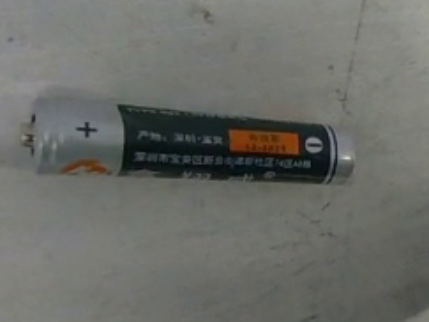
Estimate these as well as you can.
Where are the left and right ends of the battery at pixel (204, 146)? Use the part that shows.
(22, 135) and (354, 155)

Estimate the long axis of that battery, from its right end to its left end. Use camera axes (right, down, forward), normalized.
x=-0.98, y=-0.04, z=-0.21

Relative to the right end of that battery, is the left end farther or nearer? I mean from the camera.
nearer

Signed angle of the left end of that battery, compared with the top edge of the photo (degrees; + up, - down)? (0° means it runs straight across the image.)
4

